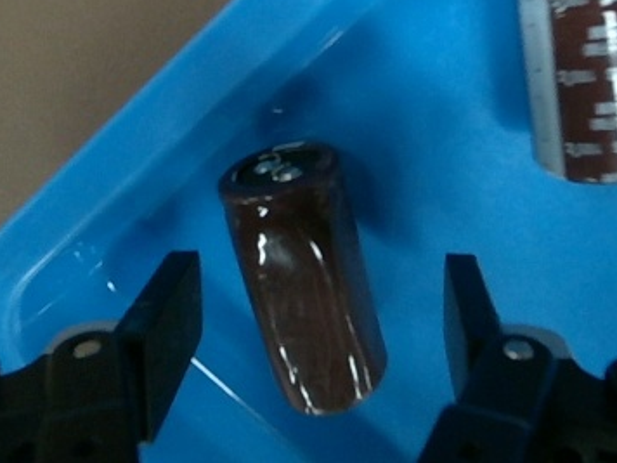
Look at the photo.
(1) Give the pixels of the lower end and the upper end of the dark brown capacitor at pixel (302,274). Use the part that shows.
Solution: (341,410) and (267,149)
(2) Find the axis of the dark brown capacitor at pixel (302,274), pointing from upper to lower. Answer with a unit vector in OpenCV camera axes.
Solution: x=0.25, y=0.86, z=0.44
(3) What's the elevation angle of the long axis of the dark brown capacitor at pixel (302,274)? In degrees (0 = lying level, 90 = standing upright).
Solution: 2°
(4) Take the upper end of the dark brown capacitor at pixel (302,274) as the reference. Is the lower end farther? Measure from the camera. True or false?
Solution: true
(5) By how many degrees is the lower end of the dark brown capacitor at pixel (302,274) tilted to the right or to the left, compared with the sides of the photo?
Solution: to the right by 16°
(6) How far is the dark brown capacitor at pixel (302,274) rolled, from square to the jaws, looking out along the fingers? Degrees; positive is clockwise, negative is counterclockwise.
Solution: -12
